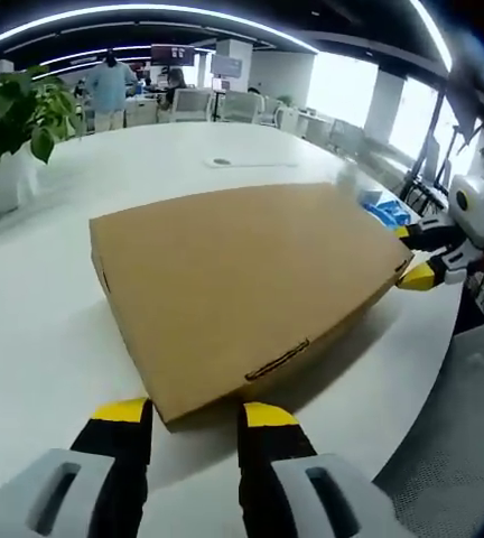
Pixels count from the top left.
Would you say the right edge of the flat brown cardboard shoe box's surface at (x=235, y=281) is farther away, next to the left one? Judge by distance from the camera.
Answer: yes
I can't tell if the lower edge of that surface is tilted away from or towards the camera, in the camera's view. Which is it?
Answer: towards
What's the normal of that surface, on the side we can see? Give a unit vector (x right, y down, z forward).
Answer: x=0.21, y=-0.69, z=-0.69
